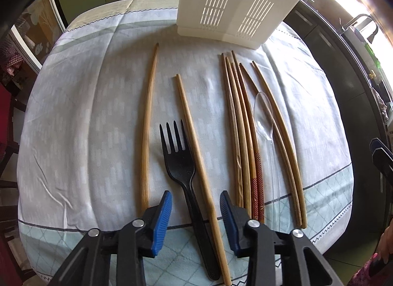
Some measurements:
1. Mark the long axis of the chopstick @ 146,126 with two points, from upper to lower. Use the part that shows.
158,43 and 145,211
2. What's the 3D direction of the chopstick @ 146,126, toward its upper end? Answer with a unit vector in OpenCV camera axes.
x=-0.02, y=-0.97, z=0.22
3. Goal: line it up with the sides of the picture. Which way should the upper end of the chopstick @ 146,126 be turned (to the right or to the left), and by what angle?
turn it 4 deg to the left
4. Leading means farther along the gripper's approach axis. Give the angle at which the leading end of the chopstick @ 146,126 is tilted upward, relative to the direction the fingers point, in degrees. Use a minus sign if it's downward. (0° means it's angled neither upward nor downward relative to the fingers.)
68
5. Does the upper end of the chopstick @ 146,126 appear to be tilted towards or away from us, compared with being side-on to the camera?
away from us
